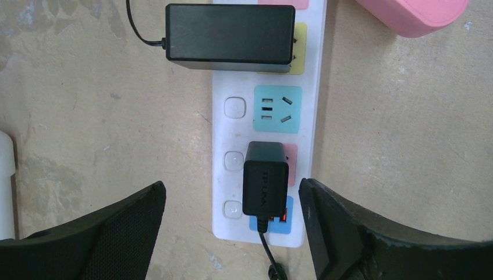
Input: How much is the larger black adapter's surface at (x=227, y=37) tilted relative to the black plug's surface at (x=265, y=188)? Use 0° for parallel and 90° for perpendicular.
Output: 5°
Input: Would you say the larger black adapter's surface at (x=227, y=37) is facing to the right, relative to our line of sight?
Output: nope
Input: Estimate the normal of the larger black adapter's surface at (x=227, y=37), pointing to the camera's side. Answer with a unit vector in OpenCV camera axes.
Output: [-0.15, 0.22, -0.96]
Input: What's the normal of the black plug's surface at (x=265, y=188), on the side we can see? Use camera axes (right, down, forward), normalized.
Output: [-0.07, 0.18, -0.98]
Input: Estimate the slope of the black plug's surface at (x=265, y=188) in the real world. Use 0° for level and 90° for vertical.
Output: 6°
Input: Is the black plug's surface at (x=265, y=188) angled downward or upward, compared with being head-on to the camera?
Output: down
